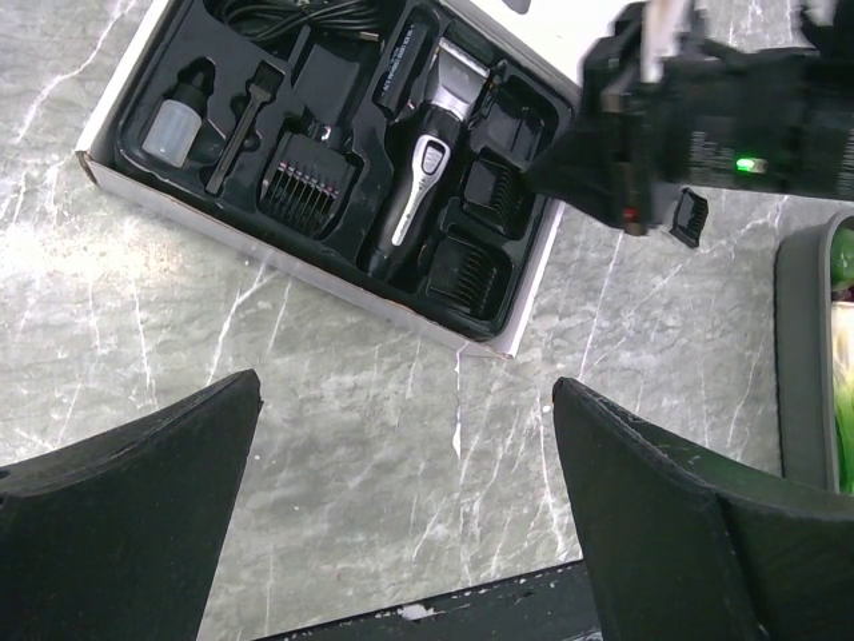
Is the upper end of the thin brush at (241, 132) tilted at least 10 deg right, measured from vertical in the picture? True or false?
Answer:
true
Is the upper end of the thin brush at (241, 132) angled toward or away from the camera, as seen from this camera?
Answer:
away
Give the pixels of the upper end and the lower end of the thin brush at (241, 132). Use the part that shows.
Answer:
(273, 68) and (210, 193)
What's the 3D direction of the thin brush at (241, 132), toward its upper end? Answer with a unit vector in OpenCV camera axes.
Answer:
x=0.34, y=-0.91, z=0.23
